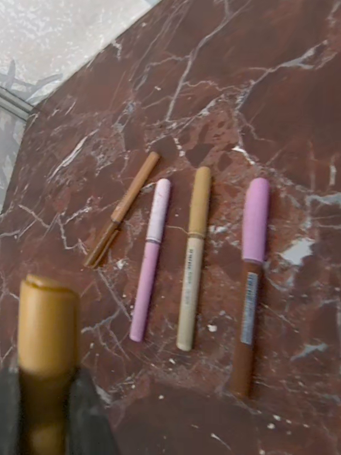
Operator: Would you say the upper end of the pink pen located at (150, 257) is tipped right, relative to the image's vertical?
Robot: Yes.
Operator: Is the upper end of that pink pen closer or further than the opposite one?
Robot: Further.
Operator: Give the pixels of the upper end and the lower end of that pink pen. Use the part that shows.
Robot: (165, 178) and (135, 340)
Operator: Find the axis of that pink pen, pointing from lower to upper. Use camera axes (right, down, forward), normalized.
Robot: (0.19, -0.95, 0.26)
